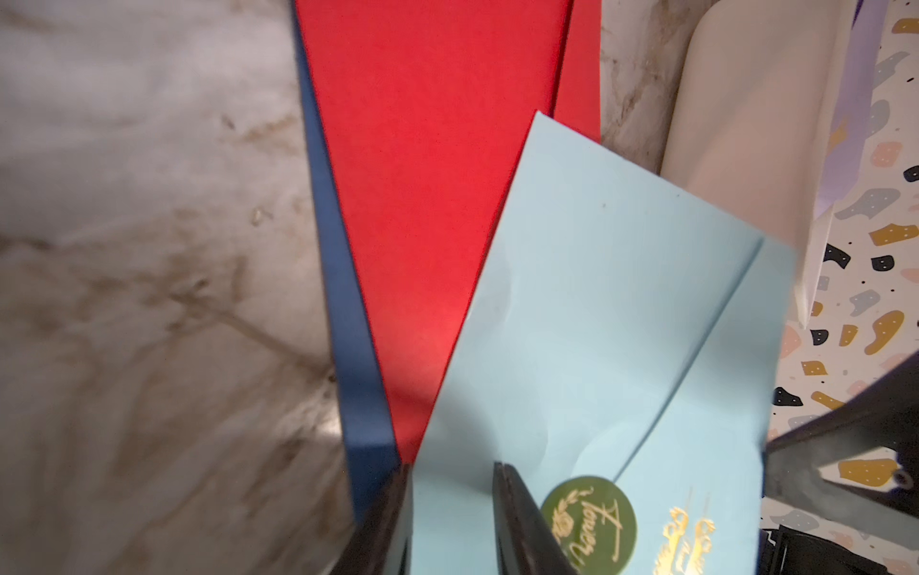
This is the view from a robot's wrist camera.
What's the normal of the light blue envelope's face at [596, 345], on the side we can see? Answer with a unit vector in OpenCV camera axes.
[0.12, -0.09, -0.99]
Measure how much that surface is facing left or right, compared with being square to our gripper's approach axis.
7° right.
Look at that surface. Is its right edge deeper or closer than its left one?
Deeper.
